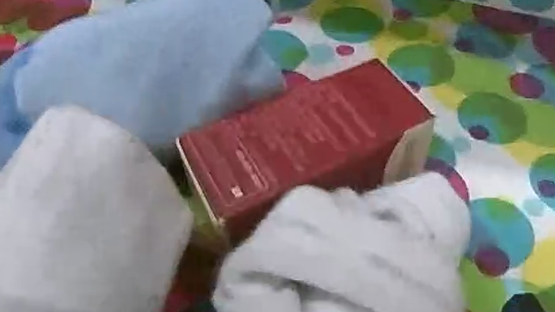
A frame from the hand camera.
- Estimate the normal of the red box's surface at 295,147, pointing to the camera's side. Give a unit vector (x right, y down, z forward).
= x=-0.03, y=-0.60, z=-0.80
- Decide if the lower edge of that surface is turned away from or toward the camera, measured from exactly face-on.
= Toward
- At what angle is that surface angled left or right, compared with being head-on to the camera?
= 0°
